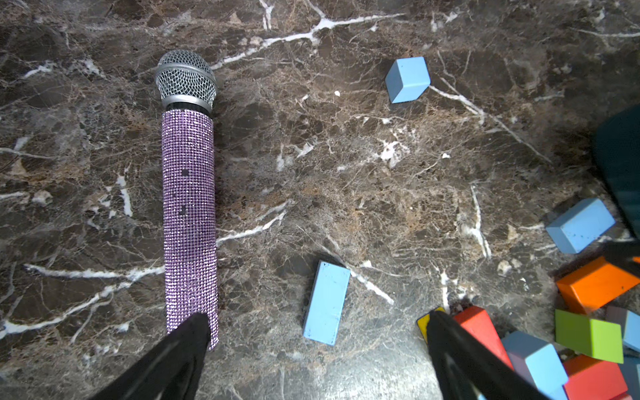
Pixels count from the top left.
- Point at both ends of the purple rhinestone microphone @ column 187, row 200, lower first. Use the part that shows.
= column 190, row 354 and column 185, row 49
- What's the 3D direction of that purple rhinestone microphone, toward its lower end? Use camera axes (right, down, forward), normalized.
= [0.10, 0.99, -0.11]
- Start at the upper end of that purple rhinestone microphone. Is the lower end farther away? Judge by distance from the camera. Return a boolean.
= False
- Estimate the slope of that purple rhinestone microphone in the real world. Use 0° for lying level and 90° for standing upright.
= 3°
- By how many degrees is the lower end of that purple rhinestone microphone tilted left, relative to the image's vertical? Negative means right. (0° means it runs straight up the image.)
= -1
